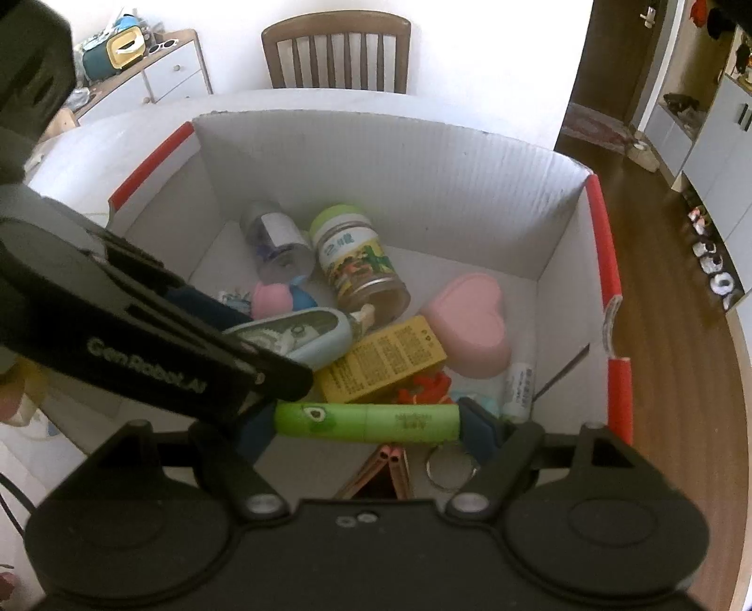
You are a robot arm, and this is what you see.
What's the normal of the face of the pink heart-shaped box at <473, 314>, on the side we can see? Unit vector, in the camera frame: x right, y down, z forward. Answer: (-0.04, -0.54, -0.84)
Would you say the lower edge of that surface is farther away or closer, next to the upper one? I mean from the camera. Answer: closer
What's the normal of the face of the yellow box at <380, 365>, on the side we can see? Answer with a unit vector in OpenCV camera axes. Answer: (-0.03, -0.54, -0.84)
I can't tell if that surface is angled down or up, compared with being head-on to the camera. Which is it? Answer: up
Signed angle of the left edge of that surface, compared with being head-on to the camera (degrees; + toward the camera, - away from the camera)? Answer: -1
